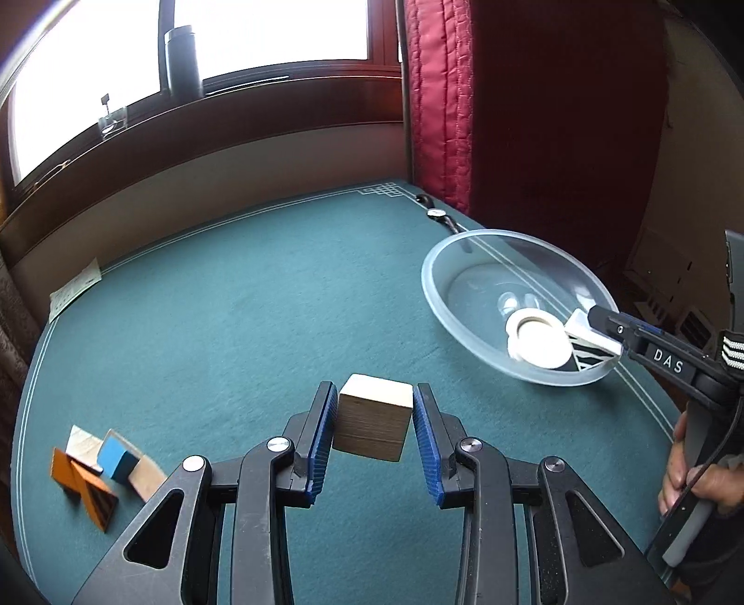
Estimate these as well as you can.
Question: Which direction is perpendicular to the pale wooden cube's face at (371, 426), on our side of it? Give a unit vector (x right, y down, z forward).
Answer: x=-0.13, y=0.12, z=-0.98

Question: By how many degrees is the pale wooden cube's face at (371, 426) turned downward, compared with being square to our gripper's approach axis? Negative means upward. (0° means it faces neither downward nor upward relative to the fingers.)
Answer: -6

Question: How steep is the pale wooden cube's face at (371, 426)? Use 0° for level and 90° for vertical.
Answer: 55 degrees.

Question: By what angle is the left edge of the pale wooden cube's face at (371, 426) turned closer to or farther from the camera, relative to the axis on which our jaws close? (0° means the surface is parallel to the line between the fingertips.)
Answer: 8 degrees farther.

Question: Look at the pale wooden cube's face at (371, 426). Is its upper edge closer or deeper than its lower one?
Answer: Closer.

